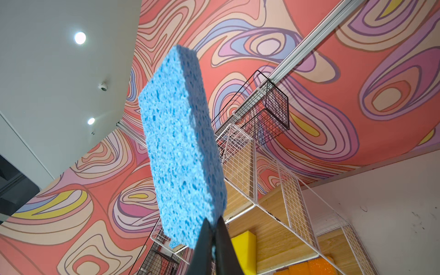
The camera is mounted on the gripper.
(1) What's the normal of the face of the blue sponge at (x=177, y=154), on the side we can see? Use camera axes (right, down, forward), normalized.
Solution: x=-0.63, y=0.11, z=-0.77
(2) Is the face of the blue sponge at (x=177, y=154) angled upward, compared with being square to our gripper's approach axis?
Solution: yes
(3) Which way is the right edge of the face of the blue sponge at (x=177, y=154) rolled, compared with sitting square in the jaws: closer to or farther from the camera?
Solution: closer
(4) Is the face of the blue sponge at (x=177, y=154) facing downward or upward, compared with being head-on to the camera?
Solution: down
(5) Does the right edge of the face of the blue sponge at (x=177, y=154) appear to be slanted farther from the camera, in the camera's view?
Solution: no
